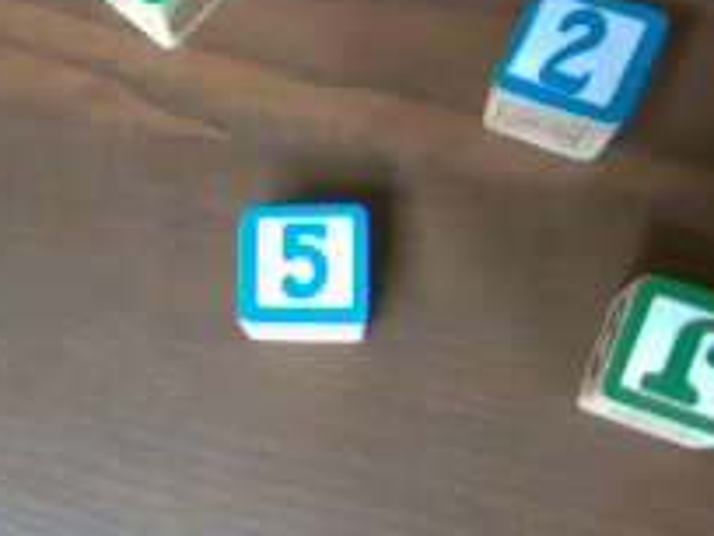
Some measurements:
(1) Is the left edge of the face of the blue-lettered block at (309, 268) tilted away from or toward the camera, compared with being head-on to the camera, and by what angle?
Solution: Away from the camera by 3 degrees.
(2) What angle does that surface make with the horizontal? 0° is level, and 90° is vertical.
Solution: 1 degree.
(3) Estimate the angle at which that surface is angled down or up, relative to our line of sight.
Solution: Up by 10 degrees.
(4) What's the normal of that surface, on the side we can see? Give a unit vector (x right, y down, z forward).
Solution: x=-0.01, y=-0.18, z=-0.98
